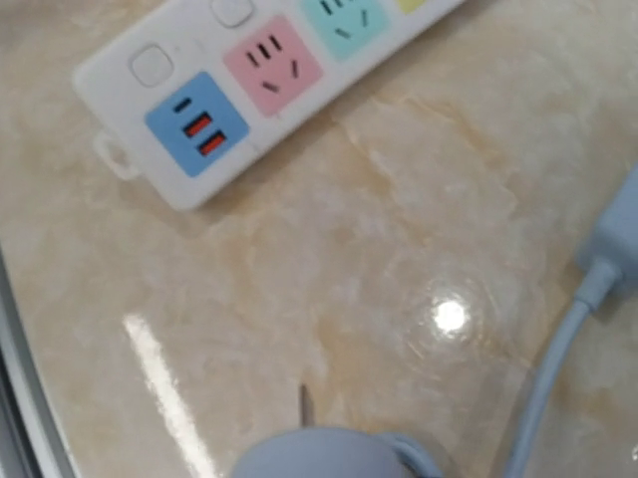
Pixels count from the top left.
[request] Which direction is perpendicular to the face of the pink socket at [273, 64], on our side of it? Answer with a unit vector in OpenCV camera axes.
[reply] (0.40, 0.30, -0.87)
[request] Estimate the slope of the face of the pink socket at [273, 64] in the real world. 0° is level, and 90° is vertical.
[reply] 51 deg
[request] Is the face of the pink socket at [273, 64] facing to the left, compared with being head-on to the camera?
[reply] no
